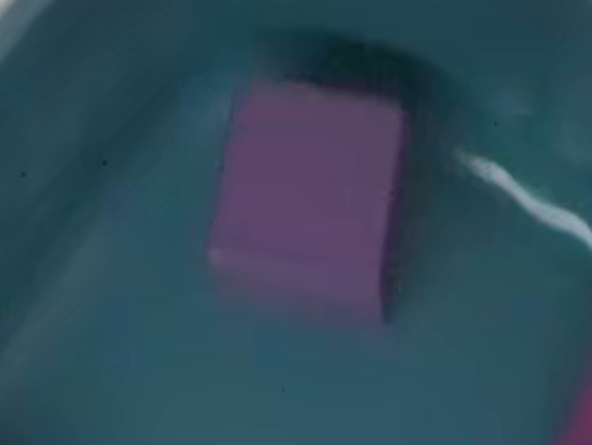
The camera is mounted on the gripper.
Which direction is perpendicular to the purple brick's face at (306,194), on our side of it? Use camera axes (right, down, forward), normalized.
(-0.06, -0.23, -0.97)
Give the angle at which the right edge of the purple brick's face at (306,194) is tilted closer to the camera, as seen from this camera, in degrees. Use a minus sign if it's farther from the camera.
3
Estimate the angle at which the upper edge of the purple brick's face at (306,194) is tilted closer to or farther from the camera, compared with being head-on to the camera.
14 degrees farther
